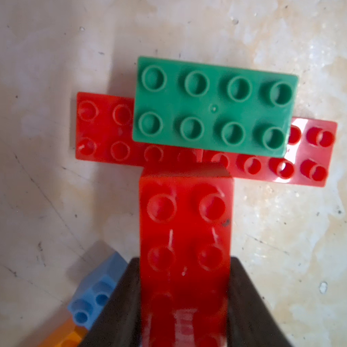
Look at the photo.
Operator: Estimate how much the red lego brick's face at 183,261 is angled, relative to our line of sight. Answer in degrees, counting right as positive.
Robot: 3
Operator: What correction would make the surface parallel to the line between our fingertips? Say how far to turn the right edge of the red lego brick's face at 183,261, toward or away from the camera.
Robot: Turn it toward the camera by 2°.
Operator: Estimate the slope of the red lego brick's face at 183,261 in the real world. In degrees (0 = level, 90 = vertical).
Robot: 5°.
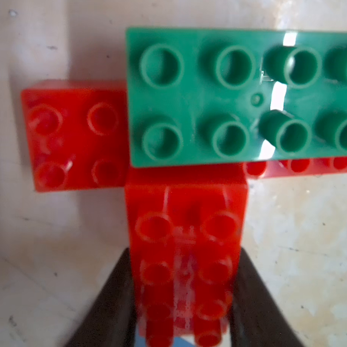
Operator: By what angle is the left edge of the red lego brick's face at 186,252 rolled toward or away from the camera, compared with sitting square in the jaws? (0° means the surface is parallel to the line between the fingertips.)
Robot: Toward by 4°.
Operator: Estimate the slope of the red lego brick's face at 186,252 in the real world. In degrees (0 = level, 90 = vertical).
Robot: 5°.
